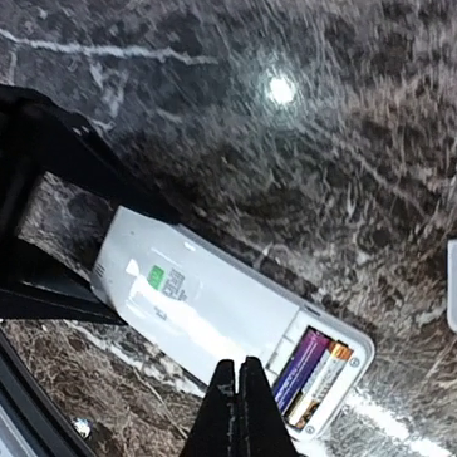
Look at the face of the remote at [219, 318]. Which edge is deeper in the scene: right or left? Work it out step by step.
Normal (right, down, forward): x=-0.43, y=-0.03, z=-0.90
Result: Left

